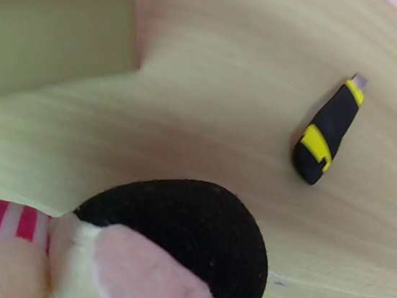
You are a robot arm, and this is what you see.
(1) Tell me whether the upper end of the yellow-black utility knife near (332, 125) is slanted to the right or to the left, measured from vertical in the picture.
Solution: Right
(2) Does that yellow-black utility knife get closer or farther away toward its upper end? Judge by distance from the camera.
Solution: Farther away
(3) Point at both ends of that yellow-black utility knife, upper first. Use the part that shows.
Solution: (360, 75) and (298, 174)
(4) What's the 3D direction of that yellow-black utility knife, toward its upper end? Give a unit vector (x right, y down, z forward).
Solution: x=0.67, y=-0.66, z=0.35
